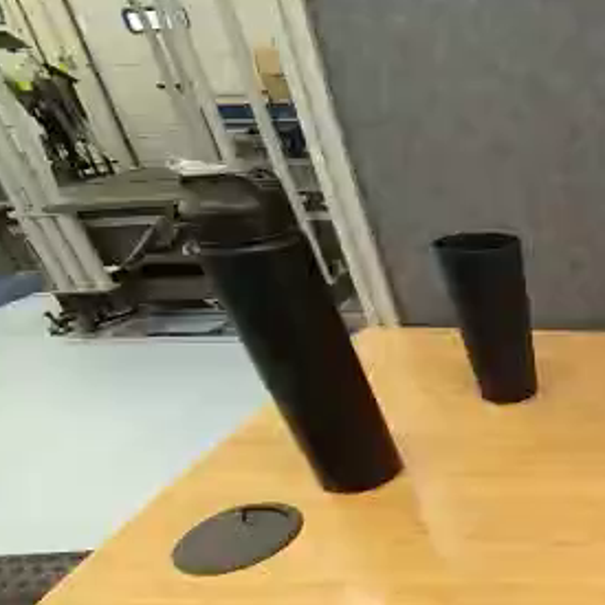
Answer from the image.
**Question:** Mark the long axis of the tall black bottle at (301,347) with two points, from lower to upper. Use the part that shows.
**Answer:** (374,486) and (212,171)

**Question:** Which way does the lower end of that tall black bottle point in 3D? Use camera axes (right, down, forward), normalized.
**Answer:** x=0.32, y=0.91, z=0.26

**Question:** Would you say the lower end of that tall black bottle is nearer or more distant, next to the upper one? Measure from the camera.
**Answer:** More distant

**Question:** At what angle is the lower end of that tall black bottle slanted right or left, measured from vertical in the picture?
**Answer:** 27° right

